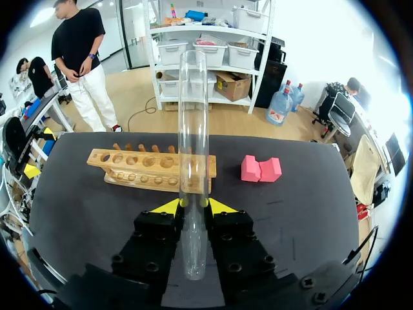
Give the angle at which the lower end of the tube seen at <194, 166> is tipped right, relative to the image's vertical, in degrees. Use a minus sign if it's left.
0
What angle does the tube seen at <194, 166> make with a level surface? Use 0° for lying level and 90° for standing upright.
34 deg.
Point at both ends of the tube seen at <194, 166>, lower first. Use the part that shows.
<194, 279> and <195, 50>
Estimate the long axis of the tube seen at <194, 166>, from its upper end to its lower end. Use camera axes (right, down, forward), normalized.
x=0.00, y=1.00, z=-0.01
